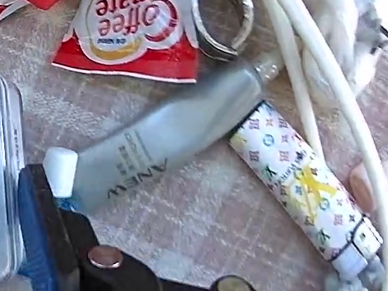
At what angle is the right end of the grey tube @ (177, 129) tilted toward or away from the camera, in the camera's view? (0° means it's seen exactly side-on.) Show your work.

Ends: right (278, 58); left (70, 192)
Axis, left to right (right, down, forward): x=0.86, y=-0.51, z=-0.02
Result: 2° toward the camera

